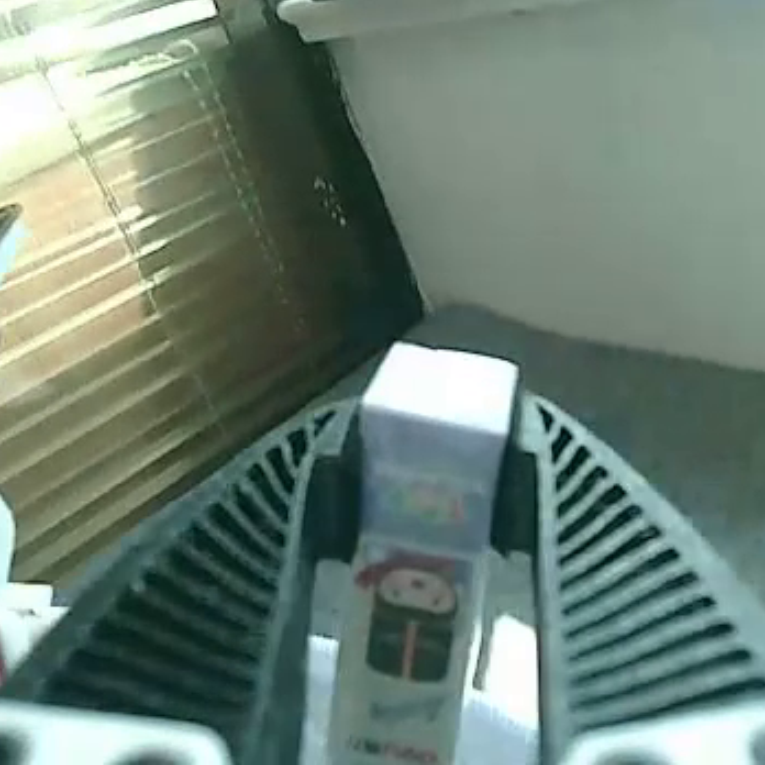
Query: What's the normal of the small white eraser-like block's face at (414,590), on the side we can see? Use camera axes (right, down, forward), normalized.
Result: [-0.20, 0.39, -0.90]
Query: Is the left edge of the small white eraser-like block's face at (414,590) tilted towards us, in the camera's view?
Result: No.
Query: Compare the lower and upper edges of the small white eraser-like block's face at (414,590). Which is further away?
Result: The lower edge.
